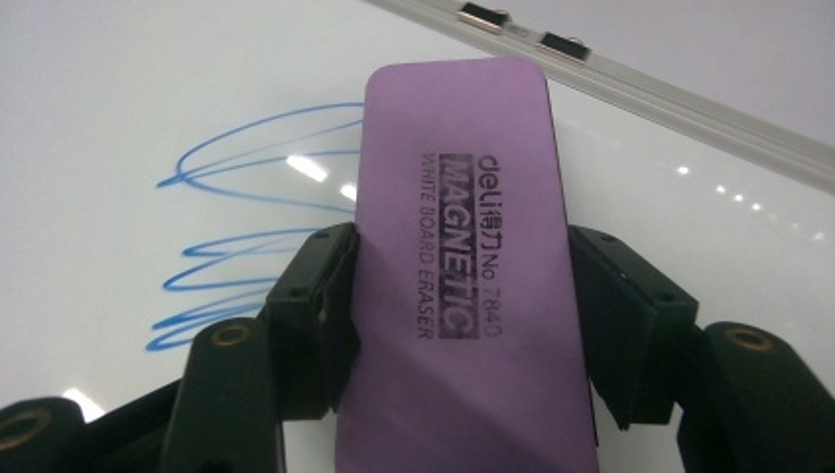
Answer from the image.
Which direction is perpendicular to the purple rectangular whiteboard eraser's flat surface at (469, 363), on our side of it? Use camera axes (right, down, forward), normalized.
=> (-0.06, -0.34, -0.94)
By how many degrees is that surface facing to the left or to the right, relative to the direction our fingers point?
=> 5 degrees left
